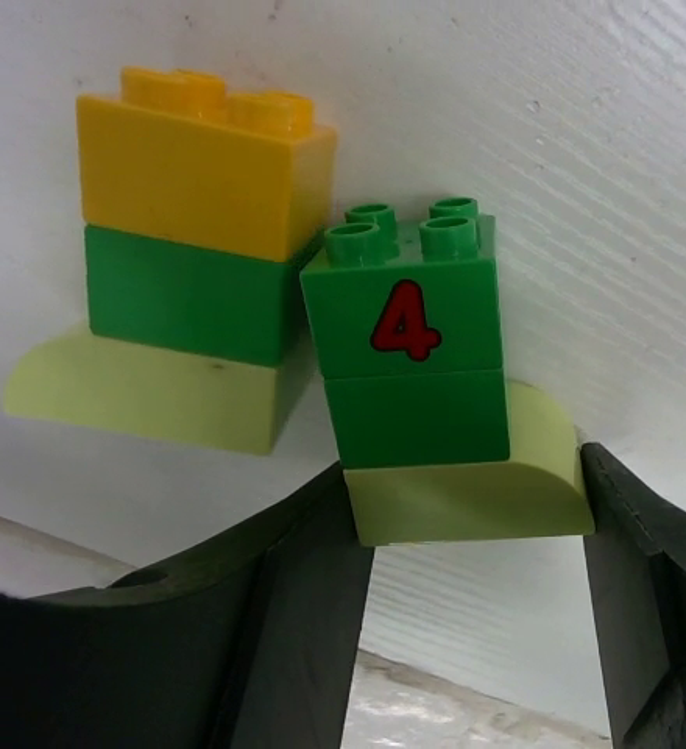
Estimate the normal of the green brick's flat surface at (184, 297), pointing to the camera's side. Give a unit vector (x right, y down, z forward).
[-0.19, 0.43, -0.88]
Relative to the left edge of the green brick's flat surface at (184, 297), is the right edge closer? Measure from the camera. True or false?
true
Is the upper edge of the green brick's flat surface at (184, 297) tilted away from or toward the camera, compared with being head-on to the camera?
toward
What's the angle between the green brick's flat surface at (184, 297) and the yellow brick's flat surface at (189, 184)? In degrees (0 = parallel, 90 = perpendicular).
2°
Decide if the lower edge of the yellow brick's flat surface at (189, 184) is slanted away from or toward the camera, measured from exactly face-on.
away
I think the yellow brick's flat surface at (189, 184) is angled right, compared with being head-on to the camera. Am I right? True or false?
false
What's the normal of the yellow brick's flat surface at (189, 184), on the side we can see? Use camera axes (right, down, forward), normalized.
[-0.17, 0.40, -0.90]
